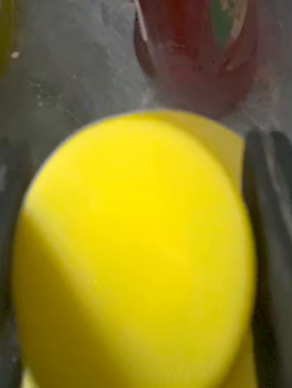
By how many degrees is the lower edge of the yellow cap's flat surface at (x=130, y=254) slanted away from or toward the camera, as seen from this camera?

5° toward.

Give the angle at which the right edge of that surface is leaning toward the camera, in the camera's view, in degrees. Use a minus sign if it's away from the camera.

6

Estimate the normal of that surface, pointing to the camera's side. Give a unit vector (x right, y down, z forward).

[-0.09, -0.14, -0.99]

